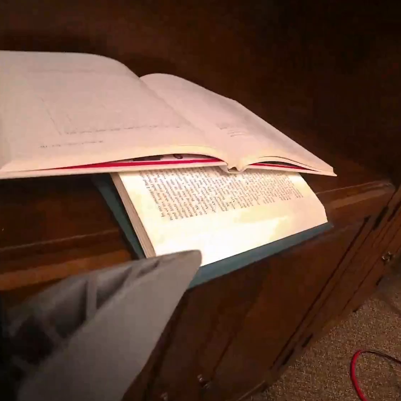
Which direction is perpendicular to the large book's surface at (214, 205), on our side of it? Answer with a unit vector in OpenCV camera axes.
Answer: x=0.46, y=-0.62, z=-0.64
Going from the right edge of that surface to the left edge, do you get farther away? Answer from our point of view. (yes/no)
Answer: No.
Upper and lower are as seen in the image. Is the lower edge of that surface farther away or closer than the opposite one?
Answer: Closer.
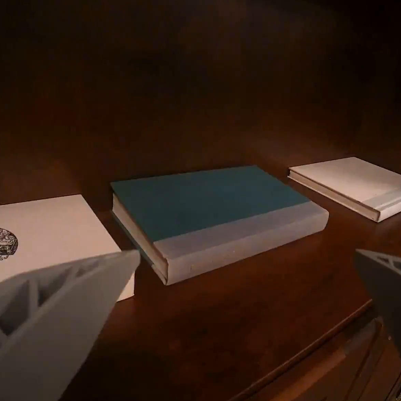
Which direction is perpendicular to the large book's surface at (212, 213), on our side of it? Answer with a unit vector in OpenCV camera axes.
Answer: x=0.13, y=-0.87, z=-0.48
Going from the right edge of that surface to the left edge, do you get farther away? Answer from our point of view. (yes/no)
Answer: No.
